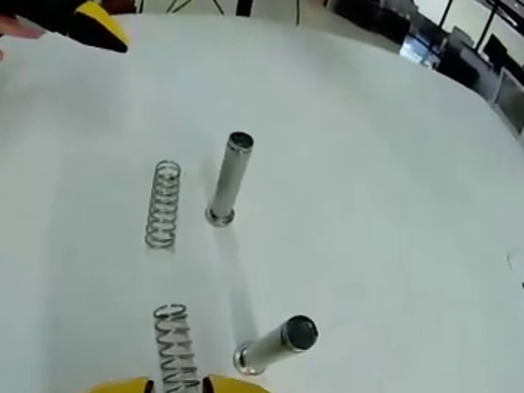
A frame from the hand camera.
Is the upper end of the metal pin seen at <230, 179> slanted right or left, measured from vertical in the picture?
Right
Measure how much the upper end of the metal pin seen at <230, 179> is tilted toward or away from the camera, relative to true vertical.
Toward by 1 degree
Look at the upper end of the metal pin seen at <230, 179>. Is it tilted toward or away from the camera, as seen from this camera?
Toward
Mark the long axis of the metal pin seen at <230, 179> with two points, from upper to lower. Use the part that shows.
<243, 132> and <216, 226>
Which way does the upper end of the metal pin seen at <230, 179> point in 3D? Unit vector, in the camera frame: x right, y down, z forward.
(0.28, -0.61, -0.74)
